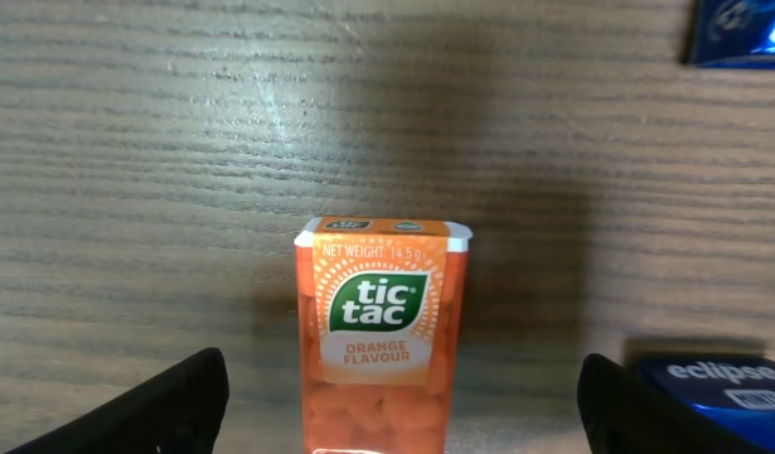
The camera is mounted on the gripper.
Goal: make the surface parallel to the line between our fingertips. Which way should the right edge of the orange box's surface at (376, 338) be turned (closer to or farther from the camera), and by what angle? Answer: Turn it closer to the camera by 6°.
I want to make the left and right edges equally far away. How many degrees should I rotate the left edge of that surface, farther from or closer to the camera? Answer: 0°.
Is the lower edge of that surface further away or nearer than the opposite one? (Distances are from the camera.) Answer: Further away.
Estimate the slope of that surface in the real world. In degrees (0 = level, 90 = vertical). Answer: 0°.
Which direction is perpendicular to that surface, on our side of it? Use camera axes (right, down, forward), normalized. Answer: x=0.02, y=0.23, z=-0.97
